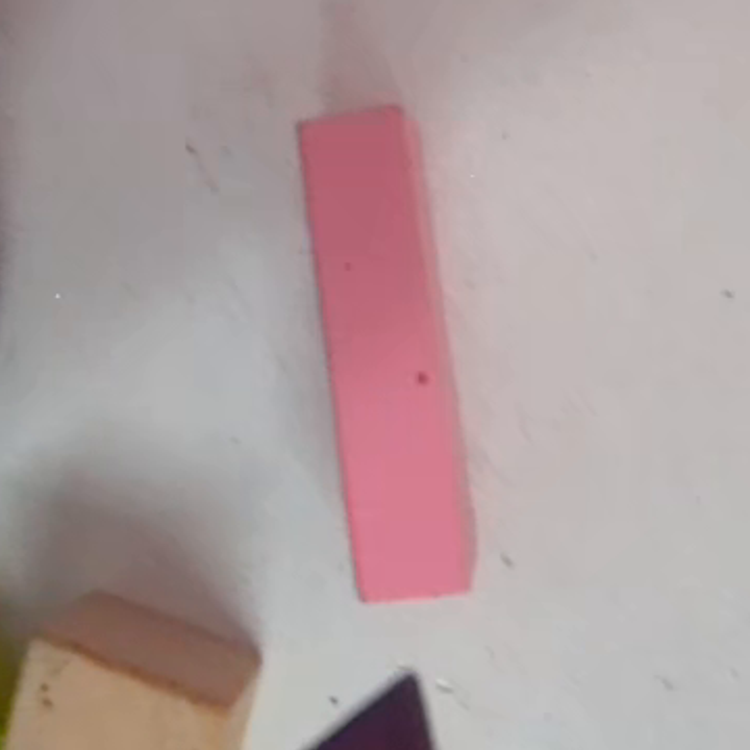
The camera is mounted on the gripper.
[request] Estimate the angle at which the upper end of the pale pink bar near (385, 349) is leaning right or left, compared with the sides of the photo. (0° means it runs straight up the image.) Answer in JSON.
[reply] {"direction": "left", "degrees": 8}
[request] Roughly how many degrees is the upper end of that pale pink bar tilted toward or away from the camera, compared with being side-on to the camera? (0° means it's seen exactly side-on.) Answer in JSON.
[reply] {"direction": "toward", "degrees": 2}
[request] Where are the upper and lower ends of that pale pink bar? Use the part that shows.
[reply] (351, 111) and (420, 598)
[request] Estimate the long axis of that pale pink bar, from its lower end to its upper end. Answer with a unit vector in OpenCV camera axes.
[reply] [-0.14, -0.99, -0.04]
